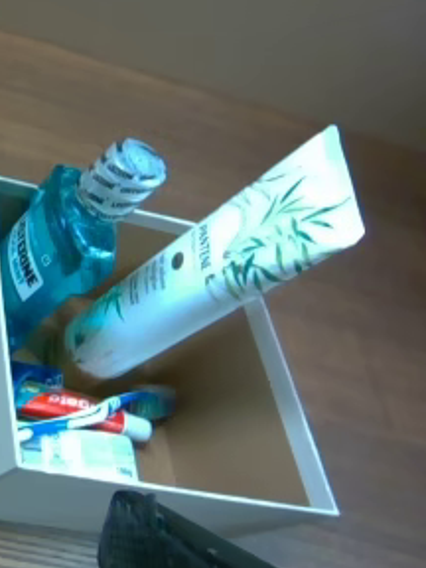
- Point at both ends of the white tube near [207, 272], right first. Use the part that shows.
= [374, 160] and [73, 362]
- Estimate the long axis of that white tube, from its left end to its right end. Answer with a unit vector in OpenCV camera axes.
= (0.68, -0.52, -0.52)
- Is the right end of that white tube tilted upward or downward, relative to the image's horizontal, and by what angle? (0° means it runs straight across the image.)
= up by 34 degrees
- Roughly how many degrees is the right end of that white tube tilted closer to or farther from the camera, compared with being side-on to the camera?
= closer by 32 degrees
